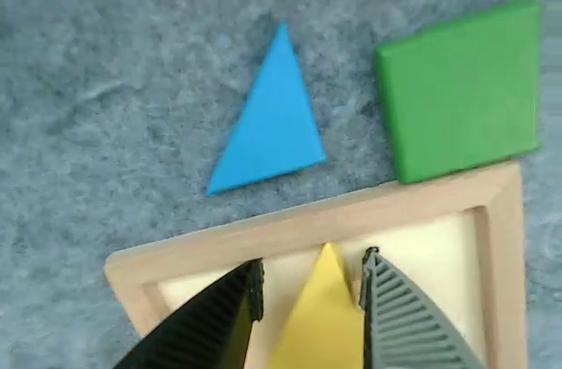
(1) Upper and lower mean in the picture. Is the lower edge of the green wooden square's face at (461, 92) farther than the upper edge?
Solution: Yep.
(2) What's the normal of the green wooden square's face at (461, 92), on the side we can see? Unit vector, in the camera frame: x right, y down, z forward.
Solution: (-0.02, 0.40, -0.92)
